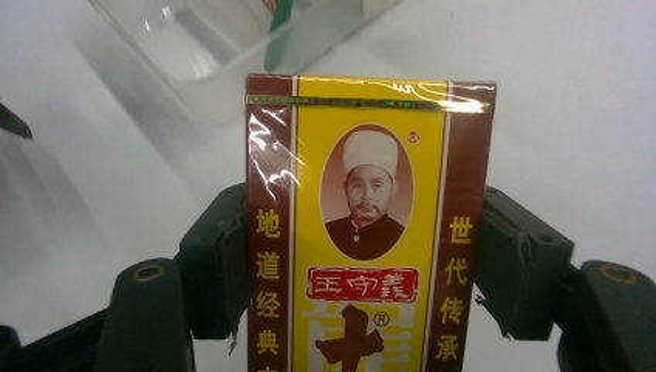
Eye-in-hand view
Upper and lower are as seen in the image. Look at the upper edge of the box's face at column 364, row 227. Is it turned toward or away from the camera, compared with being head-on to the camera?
toward the camera

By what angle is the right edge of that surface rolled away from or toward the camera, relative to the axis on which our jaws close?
0°

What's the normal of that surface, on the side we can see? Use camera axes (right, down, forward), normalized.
x=0.00, y=0.16, z=-0.99

